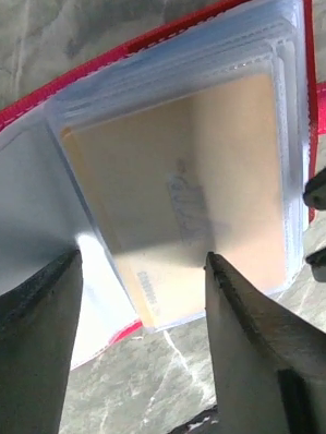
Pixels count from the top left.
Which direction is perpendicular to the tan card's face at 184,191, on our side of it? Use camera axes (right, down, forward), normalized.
x=0.26, y=0.59, z=-0.76
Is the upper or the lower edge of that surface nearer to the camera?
Upper.
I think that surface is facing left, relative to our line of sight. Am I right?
No.
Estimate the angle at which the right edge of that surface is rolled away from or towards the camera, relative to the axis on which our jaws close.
Away by 15 degrees.
